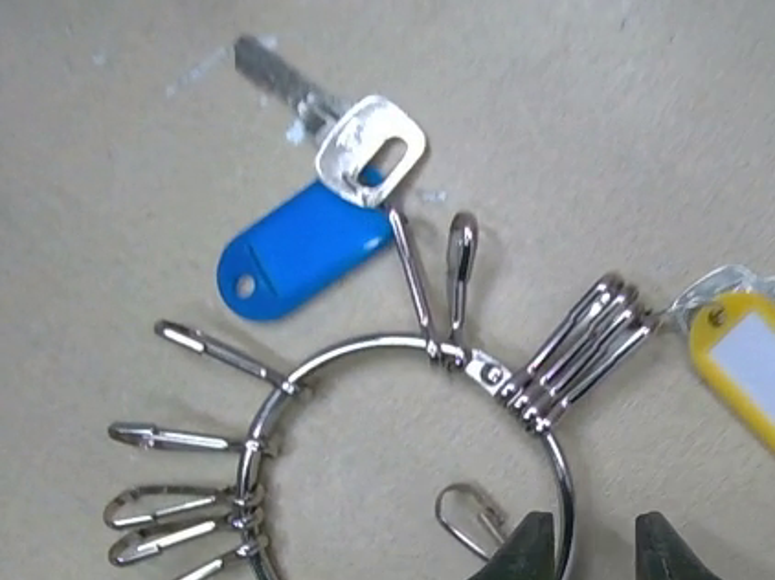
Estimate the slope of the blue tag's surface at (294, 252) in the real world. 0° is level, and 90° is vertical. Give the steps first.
Normal (right, down, forward): x=-0.40, y=-0.13, z=-0.91
Up: x=-0.37, y=-0.12, z=-0.92
Result: 2 degrees
